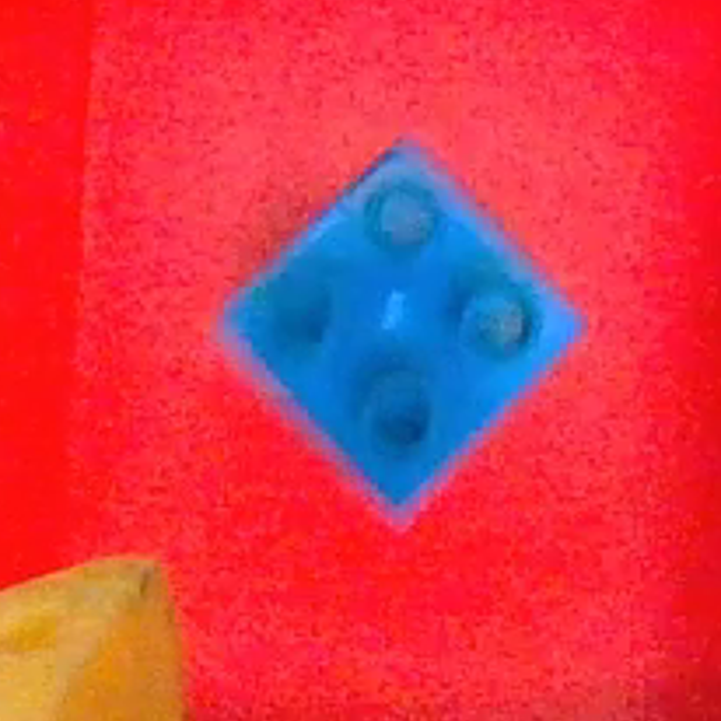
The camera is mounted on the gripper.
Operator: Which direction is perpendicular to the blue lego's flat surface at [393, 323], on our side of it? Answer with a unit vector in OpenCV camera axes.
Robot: [-0.07, 0.01, -1.00]
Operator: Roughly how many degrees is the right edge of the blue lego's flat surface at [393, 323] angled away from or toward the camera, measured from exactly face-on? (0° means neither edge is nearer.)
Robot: 3° toward.
